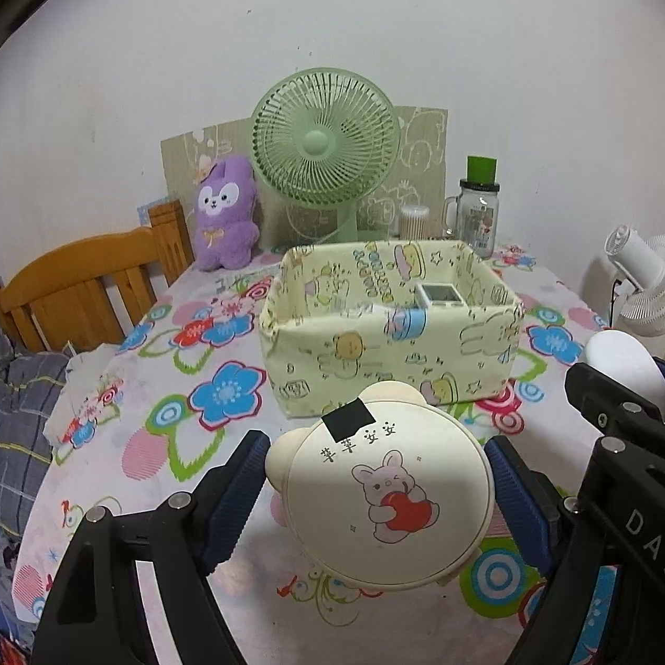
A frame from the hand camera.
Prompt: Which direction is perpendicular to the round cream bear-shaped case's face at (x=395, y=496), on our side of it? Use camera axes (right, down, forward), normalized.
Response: (-0.12, -0.75, -0.65)

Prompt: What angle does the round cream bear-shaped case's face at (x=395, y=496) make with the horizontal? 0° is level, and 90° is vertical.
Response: 7 degrees

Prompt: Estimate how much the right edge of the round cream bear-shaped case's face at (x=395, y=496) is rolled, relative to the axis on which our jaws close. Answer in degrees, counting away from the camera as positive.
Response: -3

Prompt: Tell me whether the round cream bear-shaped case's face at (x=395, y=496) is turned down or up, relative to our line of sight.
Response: up

